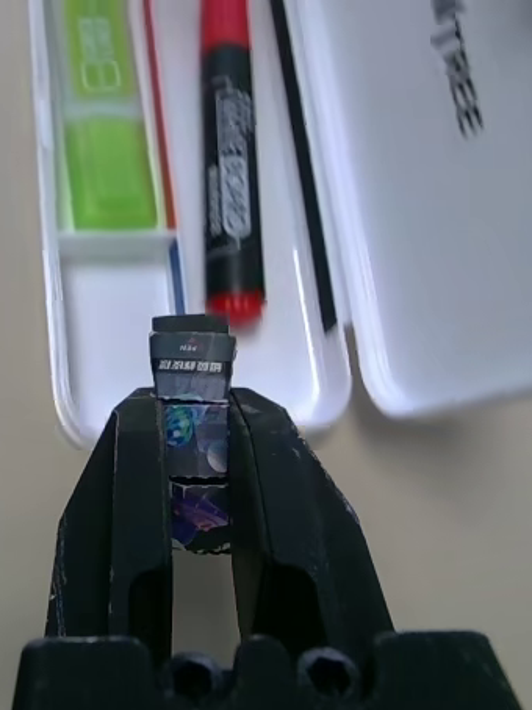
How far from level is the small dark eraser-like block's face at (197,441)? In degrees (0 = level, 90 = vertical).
10°.

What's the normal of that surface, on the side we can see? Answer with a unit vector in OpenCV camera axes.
[0.23, -0.20, -0.95]

